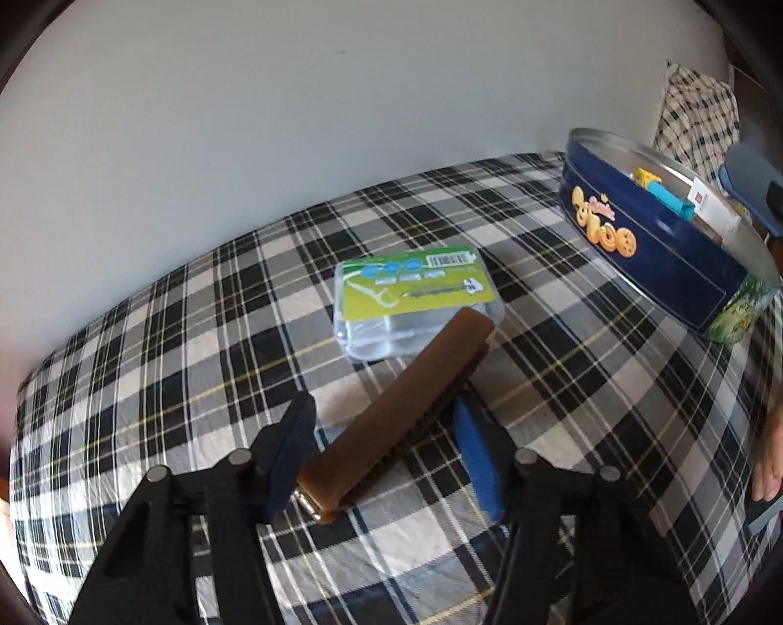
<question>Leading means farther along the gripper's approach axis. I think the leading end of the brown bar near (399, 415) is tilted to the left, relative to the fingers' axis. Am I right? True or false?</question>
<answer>false</answer>
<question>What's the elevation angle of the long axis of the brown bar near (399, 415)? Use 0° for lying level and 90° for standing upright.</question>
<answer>3 degrees</answer>
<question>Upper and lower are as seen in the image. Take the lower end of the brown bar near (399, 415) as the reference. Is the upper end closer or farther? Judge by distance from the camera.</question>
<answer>farther</answer>
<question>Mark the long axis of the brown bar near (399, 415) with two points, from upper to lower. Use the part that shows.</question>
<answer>(485, 315) and (305, 508)</answer>
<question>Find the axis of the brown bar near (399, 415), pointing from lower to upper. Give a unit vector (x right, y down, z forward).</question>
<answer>(0.67, -0.62, 0.41)</answer>
